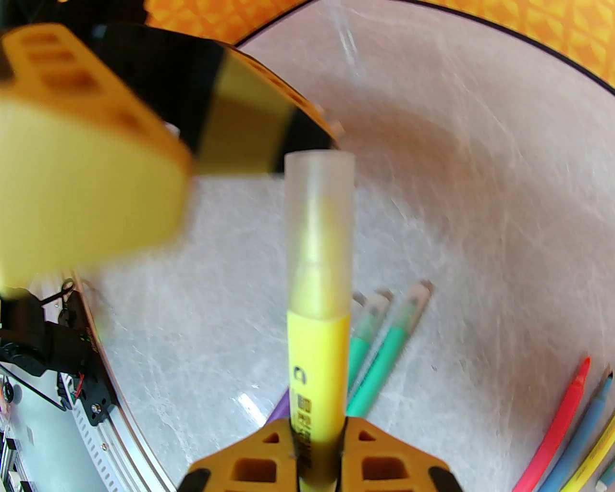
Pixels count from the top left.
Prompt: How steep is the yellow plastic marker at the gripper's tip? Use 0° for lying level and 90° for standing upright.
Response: 29 degrees

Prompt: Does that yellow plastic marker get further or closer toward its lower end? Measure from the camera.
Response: further

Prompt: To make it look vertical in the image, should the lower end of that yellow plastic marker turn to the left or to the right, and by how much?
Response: 0 degrees

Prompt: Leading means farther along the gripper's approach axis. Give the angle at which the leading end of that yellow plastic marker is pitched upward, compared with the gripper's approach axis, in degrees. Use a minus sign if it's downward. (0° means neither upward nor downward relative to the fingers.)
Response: 71

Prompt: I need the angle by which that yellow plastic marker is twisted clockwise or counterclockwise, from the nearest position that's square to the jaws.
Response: clockwise by 1 degree

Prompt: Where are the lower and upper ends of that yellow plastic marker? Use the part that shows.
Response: (316, 491) and (319, 150)

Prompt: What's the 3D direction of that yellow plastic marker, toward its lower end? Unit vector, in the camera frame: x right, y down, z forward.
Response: [0.00, 1.00, 0.09]

